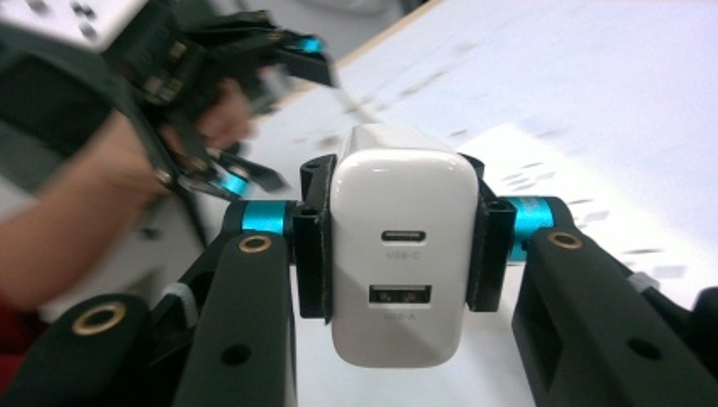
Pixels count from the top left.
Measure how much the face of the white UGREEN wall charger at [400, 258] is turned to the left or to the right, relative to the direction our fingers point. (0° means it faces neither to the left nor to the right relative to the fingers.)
left by 2°
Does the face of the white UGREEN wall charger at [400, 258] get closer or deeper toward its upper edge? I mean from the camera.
closer
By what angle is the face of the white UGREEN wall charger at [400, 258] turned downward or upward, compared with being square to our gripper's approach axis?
up by 3°
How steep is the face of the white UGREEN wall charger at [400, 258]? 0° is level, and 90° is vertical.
64°
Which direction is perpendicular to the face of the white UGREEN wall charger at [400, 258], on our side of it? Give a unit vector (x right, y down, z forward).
[-0.03, 0.26, -0.97]
